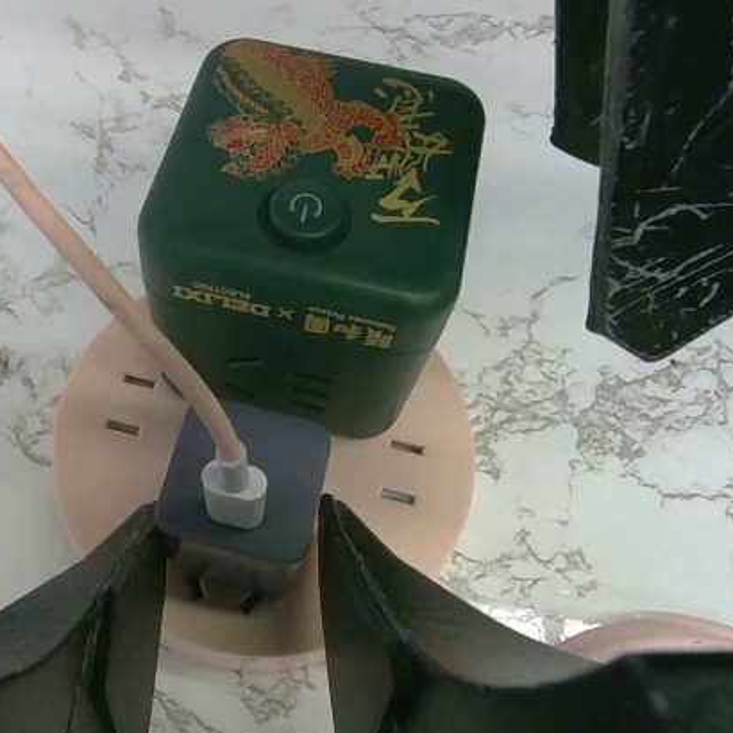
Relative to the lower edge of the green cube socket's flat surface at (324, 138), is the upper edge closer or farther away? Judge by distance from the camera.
Farther away

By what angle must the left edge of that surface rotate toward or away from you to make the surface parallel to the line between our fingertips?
Turn it 3 degrees away from me

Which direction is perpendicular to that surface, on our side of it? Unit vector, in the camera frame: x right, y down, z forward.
x=0.19, y=-0.46, z=-0.87

